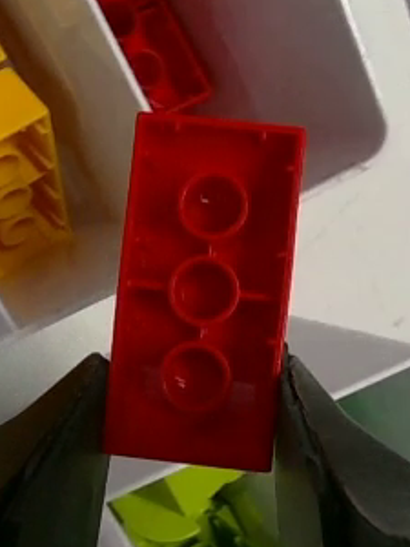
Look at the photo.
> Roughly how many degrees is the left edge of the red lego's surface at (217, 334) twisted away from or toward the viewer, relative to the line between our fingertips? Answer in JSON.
{"direction": "toward", "degrees": 1}
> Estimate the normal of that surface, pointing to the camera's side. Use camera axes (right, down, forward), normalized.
x=-0.01, y=-0.08, z=-1.00
